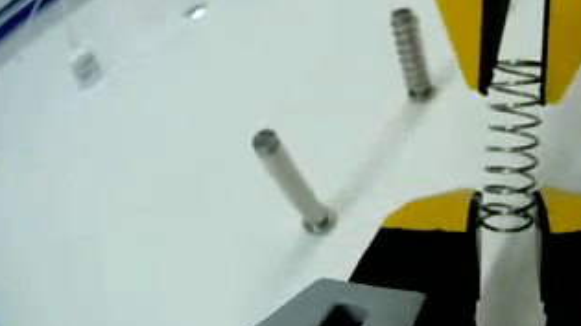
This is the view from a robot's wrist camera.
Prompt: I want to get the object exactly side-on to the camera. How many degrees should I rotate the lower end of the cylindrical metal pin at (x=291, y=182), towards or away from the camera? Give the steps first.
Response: Ends: lower (x=328, y=230); upper (x=258, y=132)
Axis, upper to lower (right, down, forward): x=0.40, y=0.63, z=0.67
Result: turn it towards the camera by 45 degrees

